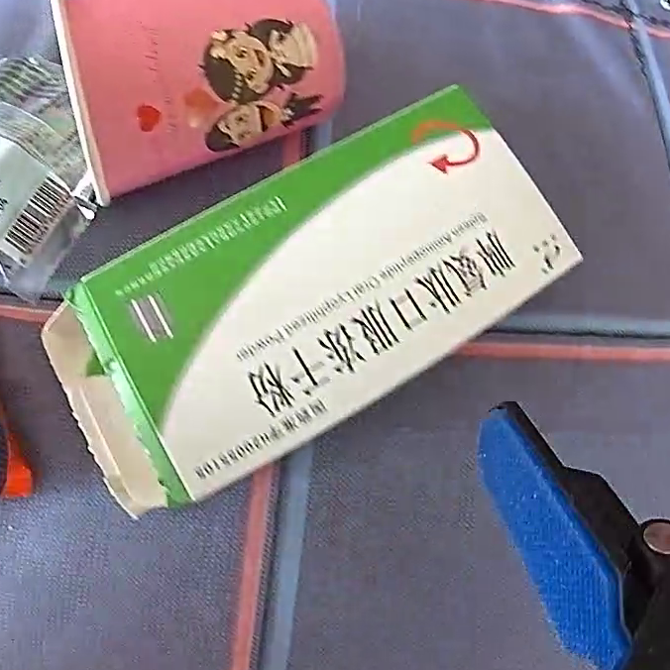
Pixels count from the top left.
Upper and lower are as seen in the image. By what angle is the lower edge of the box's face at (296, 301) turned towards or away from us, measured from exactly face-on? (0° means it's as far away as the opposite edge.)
towards by 16 degrees

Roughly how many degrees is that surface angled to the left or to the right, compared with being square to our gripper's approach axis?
left by 2 degrees

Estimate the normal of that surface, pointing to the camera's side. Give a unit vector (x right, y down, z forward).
(0.12, -0.23, -0.97)

